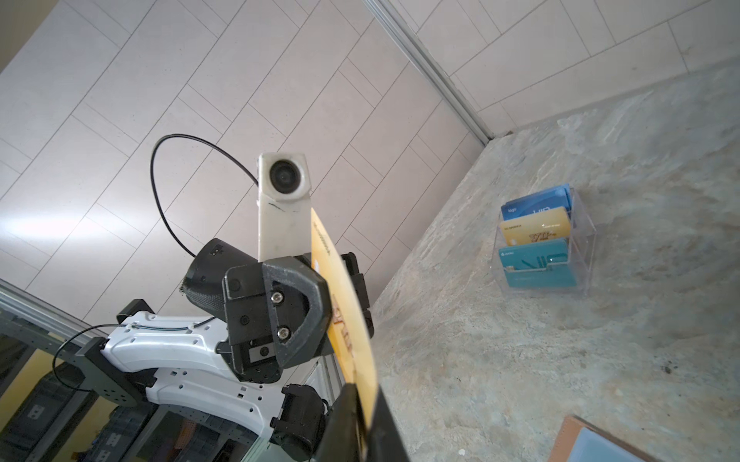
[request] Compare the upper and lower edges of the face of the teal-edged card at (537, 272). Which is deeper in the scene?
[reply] lower
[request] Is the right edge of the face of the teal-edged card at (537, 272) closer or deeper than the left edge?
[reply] closer
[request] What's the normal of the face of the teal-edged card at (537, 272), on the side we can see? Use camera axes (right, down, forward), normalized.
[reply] (-0.87, 0.16, -0.47)
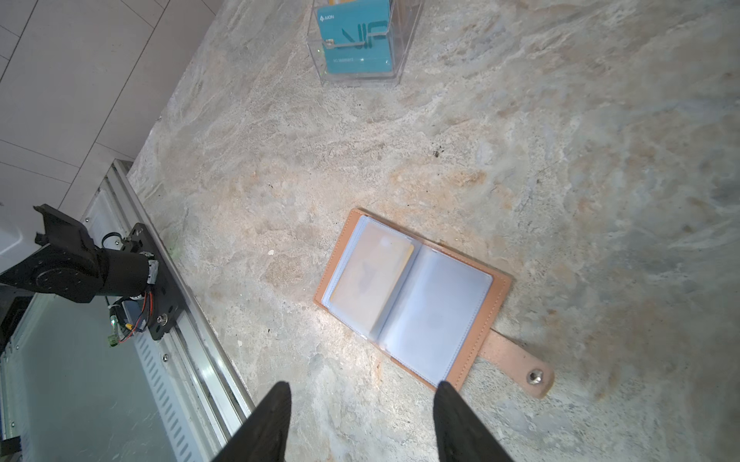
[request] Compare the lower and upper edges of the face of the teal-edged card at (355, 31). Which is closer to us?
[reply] upper
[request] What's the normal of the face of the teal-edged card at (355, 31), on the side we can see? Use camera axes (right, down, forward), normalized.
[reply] (-0.47, 0.62, -0.62)
